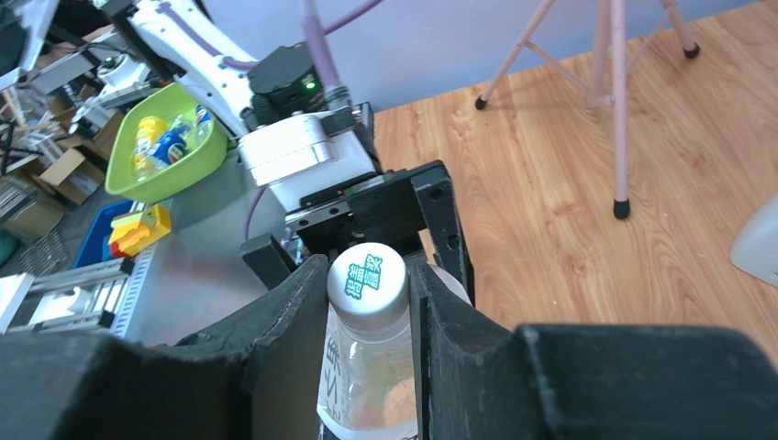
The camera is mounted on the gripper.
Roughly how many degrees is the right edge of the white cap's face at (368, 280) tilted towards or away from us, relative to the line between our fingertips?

6 degrees towards

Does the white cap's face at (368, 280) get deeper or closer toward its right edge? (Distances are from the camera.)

Closer

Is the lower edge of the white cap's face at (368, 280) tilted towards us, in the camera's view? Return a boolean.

True

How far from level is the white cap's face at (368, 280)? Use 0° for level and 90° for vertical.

15 degrees

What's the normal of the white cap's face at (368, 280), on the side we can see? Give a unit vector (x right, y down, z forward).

x=-0.11, y=-0.43, z=-0.90

